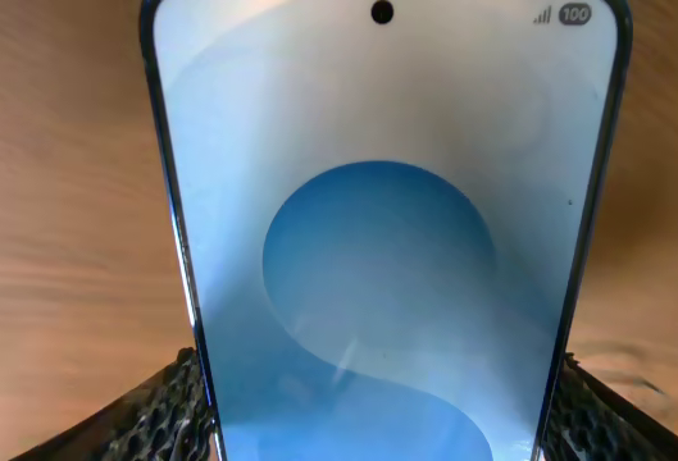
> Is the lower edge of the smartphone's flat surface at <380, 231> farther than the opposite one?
Yes.
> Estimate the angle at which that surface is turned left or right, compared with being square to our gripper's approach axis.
Left by 1 deg.
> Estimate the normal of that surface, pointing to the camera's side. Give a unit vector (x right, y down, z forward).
[-0.13, 0.36, -0.92]
